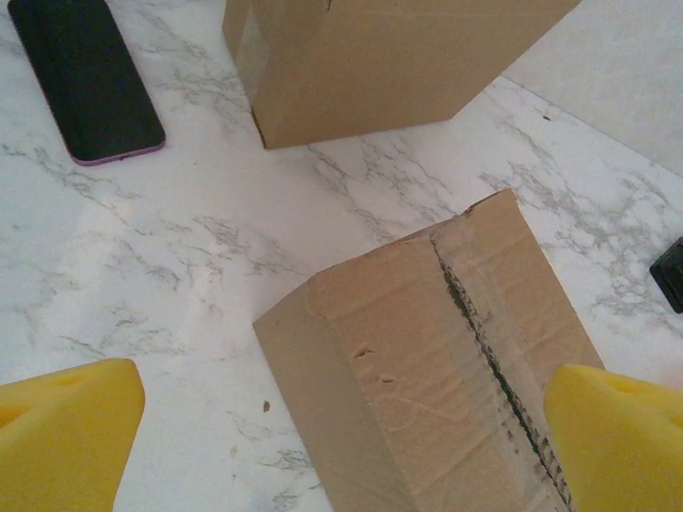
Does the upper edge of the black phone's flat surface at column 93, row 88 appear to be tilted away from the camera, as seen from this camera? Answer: yes
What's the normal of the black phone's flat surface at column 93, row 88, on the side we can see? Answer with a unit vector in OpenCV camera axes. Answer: (0.38, -0.27, -0.89)
